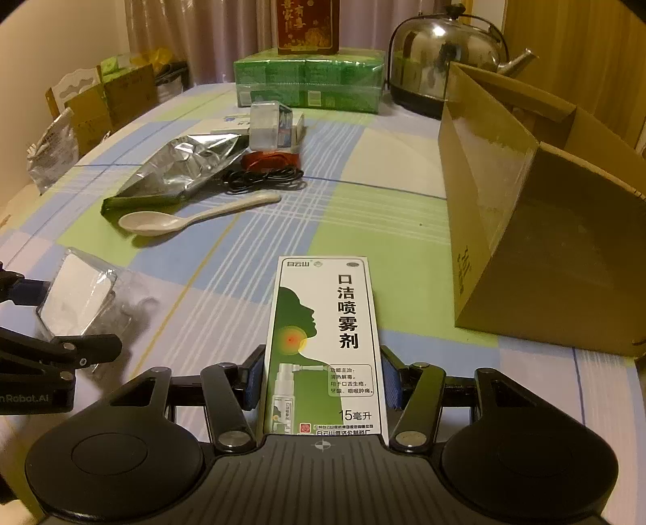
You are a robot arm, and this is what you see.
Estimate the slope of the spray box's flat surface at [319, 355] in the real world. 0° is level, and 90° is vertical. 3 degrees.
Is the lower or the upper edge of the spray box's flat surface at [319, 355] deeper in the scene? The upper edge.
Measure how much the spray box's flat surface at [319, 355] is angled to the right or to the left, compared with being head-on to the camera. 0 degrees.
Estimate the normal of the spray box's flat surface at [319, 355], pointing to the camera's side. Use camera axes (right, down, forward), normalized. (0.00, -0.73, -0.68)
